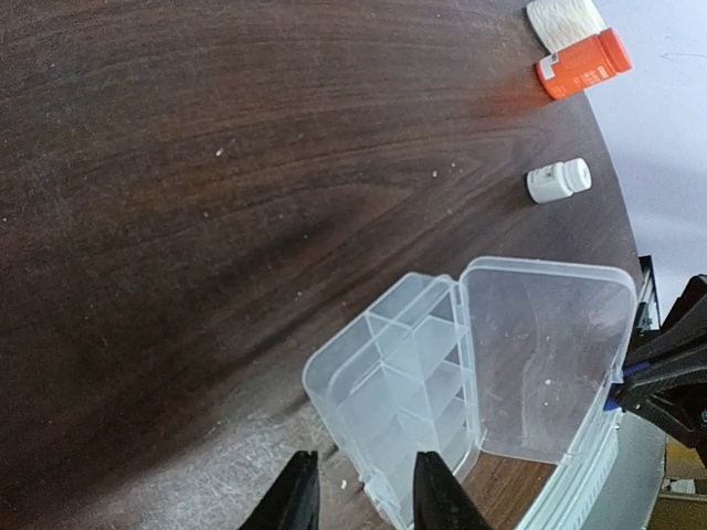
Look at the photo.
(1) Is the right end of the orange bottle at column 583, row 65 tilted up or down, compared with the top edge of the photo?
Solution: Up
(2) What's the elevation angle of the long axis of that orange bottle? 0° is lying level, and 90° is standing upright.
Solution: 88°
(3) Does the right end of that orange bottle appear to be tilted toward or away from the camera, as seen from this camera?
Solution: Toward the camera
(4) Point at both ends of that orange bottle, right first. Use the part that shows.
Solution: column 623, row 45 and column 543, row 85
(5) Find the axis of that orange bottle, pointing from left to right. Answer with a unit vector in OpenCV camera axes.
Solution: x=0.53, y=-0.19, z=-0.83
